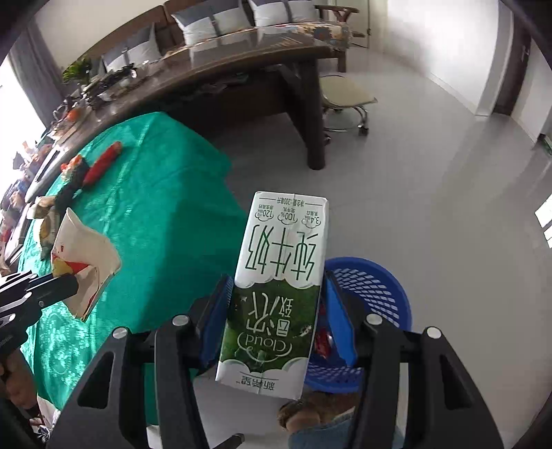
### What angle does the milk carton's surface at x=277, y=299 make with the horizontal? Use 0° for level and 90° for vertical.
4 degrees

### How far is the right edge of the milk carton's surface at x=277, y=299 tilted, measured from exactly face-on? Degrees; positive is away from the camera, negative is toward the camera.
-5

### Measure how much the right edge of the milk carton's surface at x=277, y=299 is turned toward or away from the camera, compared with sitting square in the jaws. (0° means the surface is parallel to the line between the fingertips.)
6 degrees toward the camera

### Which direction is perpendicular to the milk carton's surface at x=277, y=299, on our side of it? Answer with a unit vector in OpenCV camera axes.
(-0.10, -0.42, -0.90)

